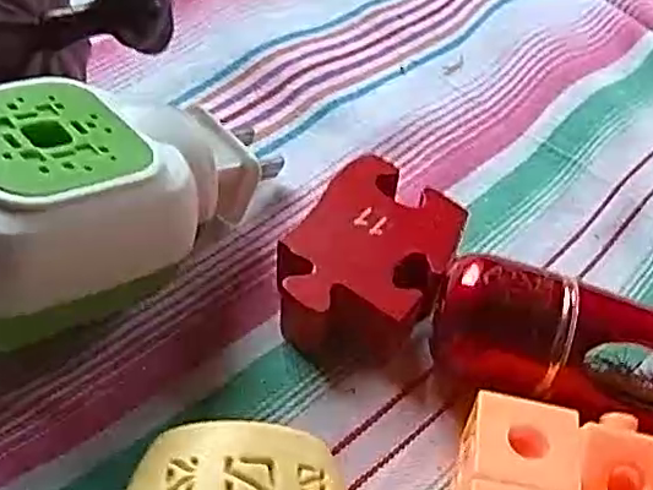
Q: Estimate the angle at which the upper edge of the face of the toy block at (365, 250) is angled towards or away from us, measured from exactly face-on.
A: 42 deg away from us.
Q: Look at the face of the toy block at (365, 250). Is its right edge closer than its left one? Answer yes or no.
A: No.
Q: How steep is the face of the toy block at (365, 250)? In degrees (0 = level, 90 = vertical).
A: 2 deg.
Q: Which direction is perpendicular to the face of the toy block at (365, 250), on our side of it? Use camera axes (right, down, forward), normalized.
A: (0.09, -0.66, -0.74)
